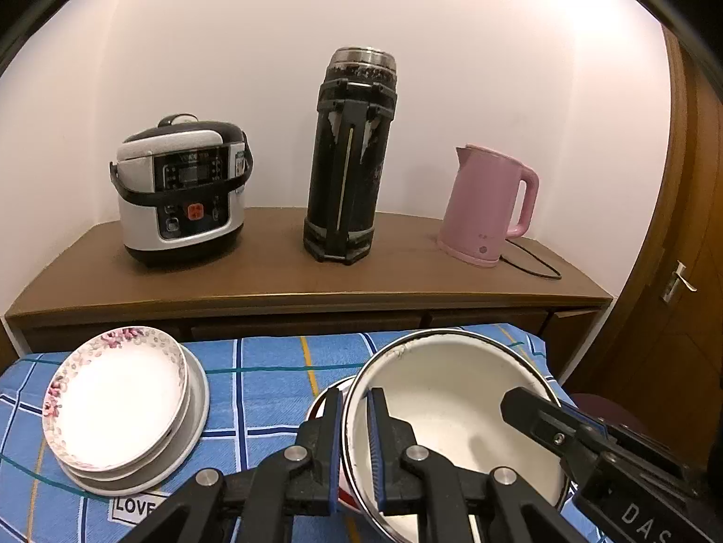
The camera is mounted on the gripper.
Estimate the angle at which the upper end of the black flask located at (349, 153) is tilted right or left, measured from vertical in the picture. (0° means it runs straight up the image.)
right by 7°
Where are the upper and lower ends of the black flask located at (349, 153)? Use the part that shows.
(363, 46) and (336, 262)
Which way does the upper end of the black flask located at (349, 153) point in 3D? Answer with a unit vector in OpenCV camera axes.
[0.13, -0.90, -0.42]
